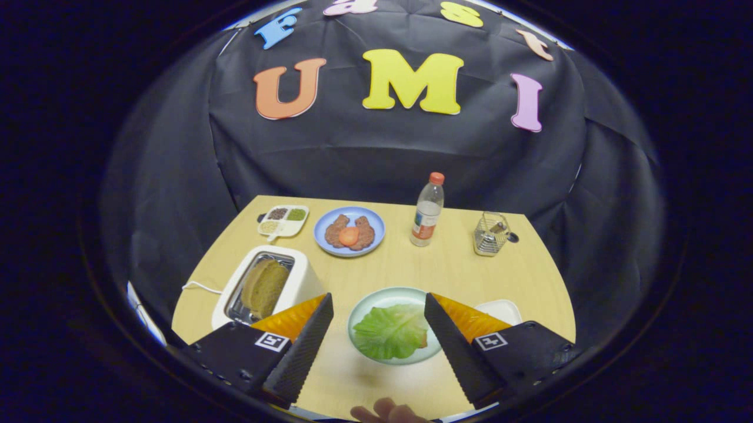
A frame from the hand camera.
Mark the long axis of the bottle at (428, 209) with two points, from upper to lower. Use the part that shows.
(438, 172) and (417, 245)
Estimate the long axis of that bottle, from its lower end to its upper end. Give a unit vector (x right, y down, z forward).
(0.08, -0.85, -0.52)
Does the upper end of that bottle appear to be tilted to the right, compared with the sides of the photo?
yes
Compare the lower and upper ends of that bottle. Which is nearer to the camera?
upper
